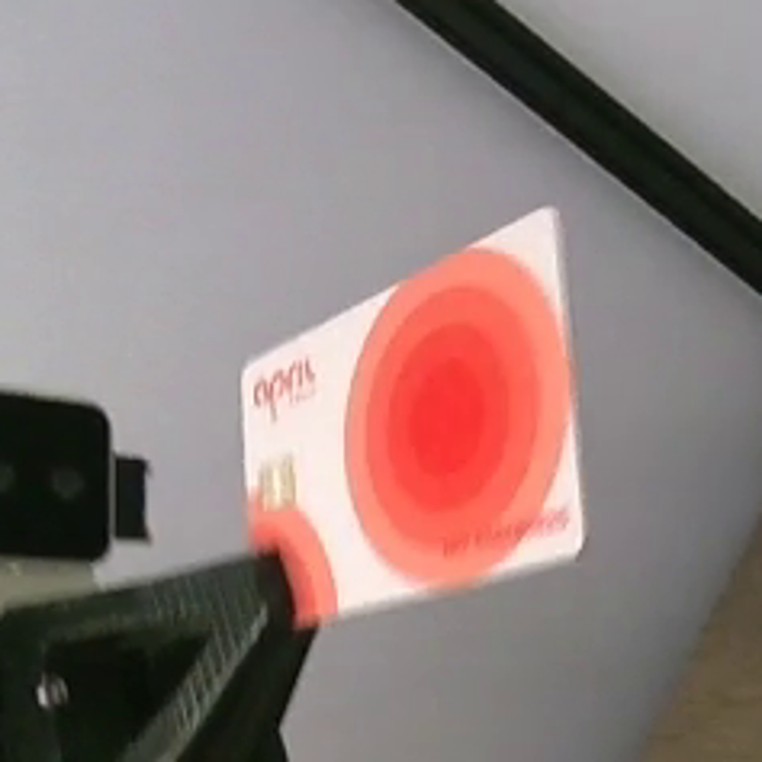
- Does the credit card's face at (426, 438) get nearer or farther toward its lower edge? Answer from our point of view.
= Nearer.
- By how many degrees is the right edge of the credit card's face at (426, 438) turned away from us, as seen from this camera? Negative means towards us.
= -48
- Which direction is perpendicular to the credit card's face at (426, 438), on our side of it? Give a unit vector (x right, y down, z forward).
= (-0.76, -0.16, -0.62)
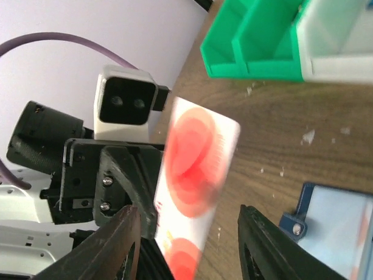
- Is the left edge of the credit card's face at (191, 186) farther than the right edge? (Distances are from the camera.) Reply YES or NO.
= YES
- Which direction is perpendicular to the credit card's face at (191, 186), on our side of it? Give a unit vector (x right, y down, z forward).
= (-0.81, -0.10, -0.58)
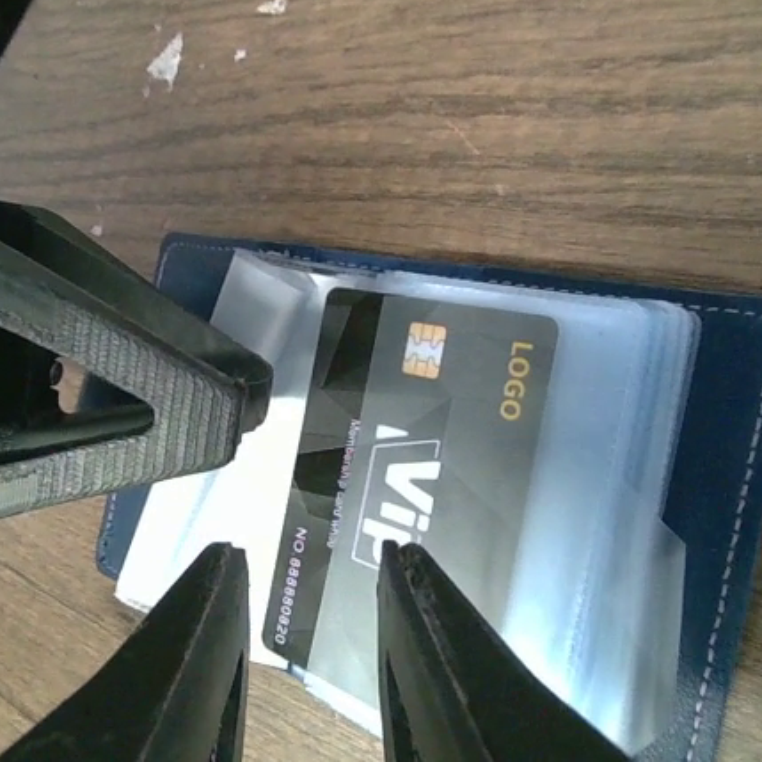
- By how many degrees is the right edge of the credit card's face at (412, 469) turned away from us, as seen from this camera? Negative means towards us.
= -27
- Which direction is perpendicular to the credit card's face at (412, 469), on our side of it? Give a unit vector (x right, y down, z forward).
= (-0.49, -0.06, -0.87)
